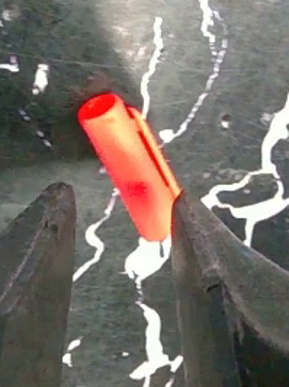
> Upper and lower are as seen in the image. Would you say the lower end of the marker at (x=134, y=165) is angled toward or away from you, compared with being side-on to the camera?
away from me
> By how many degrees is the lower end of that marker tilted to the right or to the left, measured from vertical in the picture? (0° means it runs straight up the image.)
to the right by 26°
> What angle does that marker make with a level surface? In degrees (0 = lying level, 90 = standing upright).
8°
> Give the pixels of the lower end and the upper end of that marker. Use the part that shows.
(x=169, y=237) and (x=100, y=93)
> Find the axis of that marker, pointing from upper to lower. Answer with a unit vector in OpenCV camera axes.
[0.39, 0.80, 0.47]
